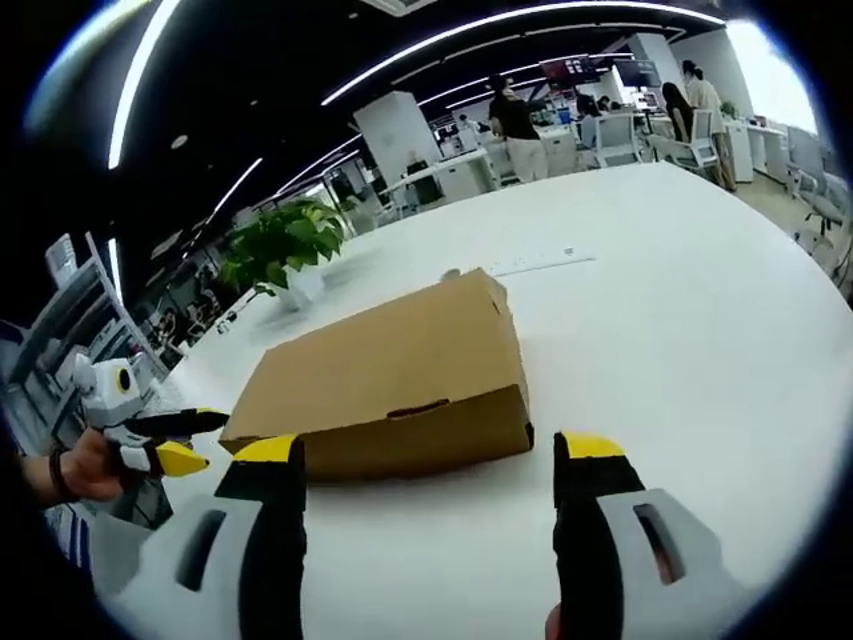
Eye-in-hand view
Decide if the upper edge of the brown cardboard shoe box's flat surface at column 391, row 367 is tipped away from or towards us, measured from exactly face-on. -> away
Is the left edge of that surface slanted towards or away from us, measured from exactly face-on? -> away
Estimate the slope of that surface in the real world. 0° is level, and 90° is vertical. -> 0°
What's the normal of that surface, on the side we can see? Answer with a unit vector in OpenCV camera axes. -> (-0.40, -0.76, -0.52)
